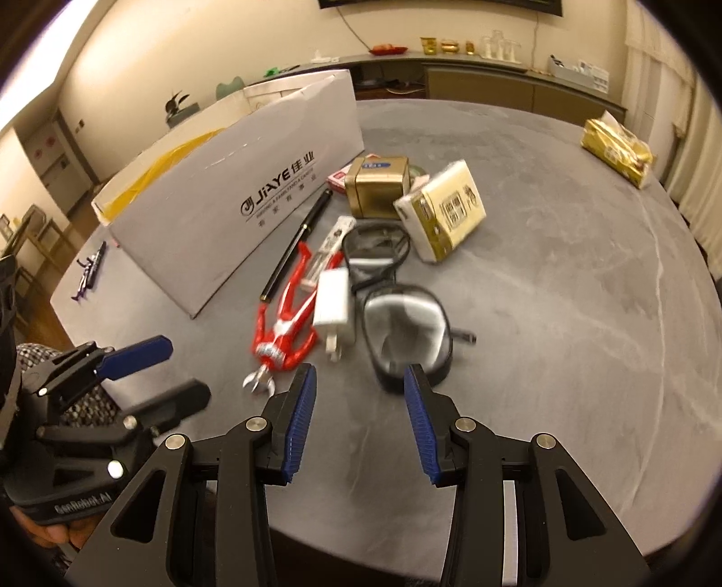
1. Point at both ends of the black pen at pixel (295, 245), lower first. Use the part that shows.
(263, 302) and (330, 189)
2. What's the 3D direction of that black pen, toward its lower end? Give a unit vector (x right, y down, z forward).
[-0.30, 0.81, -0.50]
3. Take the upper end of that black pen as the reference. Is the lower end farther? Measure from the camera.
No
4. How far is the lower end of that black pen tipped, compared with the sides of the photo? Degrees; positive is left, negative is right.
31
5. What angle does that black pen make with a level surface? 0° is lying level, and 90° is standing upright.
1°
